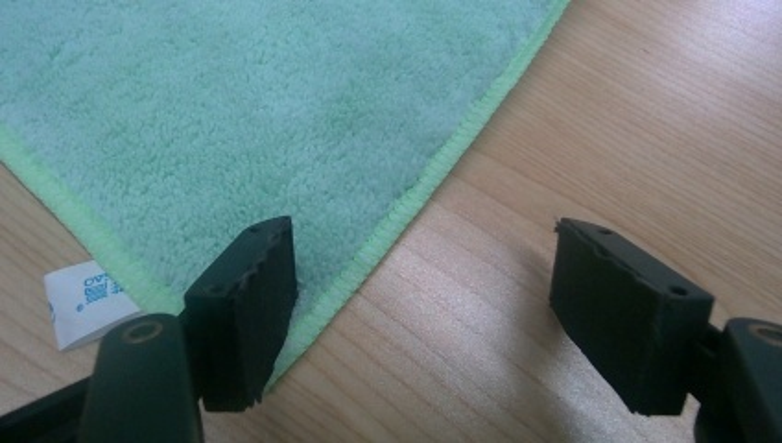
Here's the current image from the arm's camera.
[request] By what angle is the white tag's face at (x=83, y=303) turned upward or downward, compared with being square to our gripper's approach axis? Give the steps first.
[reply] Normal (right, down, forward): x=0.01, y=-0.38, z=-0.92
Fingers: x=-0.01, y=-0.31, z=0.95
Result: Up by 41°
